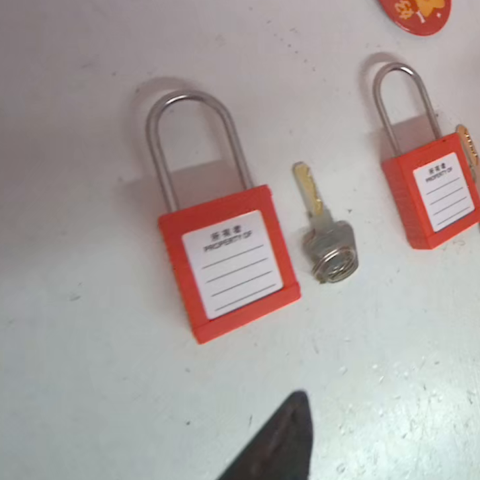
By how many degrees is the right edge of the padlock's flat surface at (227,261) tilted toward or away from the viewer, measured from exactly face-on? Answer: 7° away from the viewer.
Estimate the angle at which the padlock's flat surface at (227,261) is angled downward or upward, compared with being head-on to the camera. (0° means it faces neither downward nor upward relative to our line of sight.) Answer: 3° downward.
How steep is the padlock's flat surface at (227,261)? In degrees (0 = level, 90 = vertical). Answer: 0°.
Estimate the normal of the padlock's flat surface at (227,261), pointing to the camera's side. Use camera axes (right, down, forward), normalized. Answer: (0.15, 0.01, -0.99)
